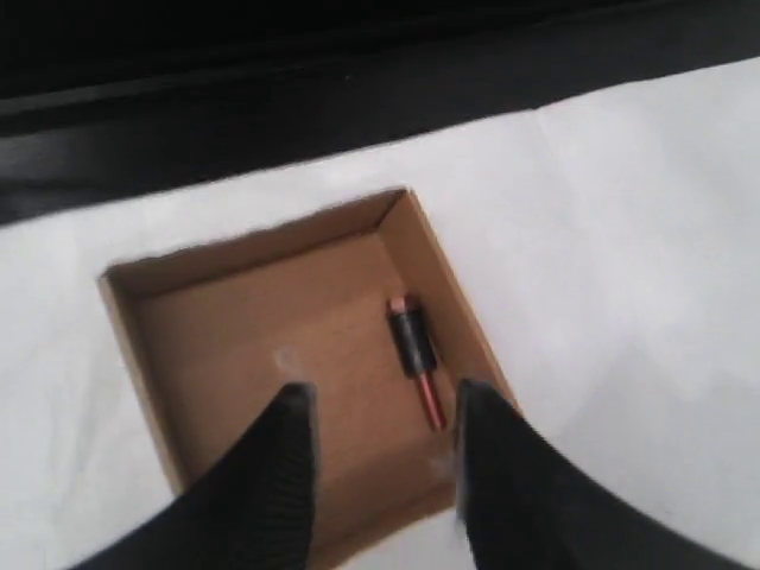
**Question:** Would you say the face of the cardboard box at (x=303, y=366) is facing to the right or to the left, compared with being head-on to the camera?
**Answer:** To the right

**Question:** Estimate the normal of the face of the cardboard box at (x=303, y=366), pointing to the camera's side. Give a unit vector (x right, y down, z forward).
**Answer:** (0.27, -0.24, -0.93)

